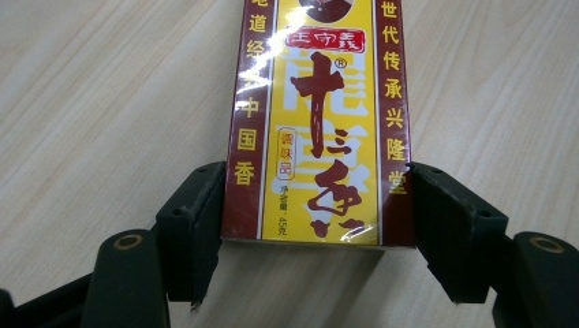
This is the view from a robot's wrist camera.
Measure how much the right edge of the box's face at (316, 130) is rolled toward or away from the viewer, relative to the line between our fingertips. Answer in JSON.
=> {"direction": "away", "degrees": 1}
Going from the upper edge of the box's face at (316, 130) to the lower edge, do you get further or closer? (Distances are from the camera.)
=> closer
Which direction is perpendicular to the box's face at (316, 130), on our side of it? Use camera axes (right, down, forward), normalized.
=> [0.02, -0.24, -0.97]
